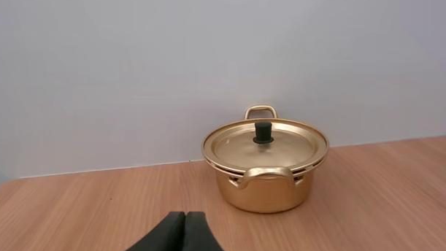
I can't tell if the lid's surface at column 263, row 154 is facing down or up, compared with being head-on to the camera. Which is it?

Up

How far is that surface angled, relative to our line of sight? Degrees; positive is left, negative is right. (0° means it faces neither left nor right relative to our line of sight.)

1

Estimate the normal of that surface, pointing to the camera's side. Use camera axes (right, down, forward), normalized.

[-0.07, -0.94, -0.34]

